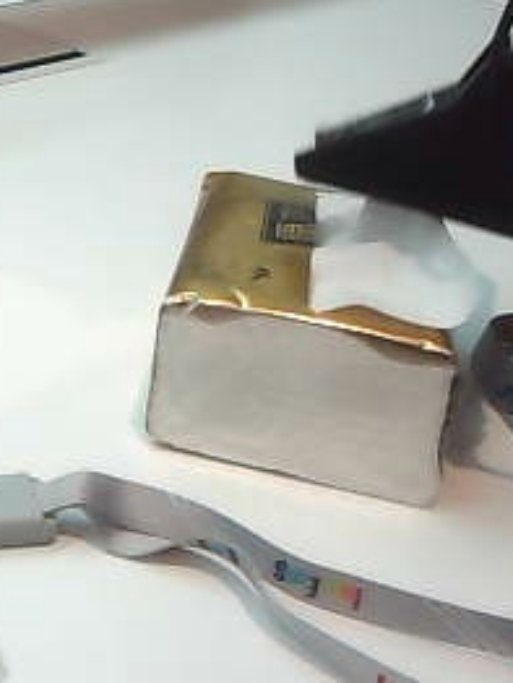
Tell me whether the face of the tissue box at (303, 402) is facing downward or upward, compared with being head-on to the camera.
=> downward
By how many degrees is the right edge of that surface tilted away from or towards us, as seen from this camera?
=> 4 degrees towards us
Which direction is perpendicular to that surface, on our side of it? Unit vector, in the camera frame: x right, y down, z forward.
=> (-0.10, 0.45, -0.89)
